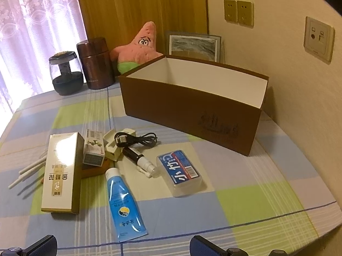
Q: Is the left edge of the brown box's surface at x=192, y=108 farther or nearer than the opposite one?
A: farther
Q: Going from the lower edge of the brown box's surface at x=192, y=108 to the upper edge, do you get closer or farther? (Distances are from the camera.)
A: closer
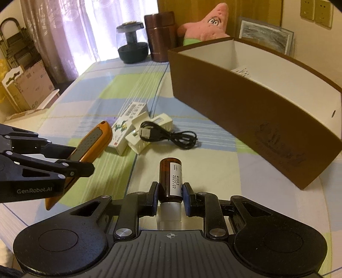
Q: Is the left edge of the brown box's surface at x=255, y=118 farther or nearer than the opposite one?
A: farther
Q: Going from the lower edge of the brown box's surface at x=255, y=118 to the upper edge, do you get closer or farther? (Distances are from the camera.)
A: closer
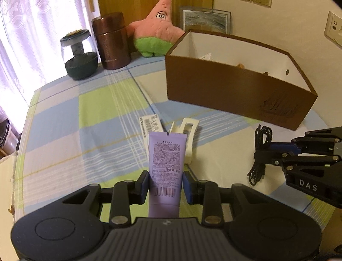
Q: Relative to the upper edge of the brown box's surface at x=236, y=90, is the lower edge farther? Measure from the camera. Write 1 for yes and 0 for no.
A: 1
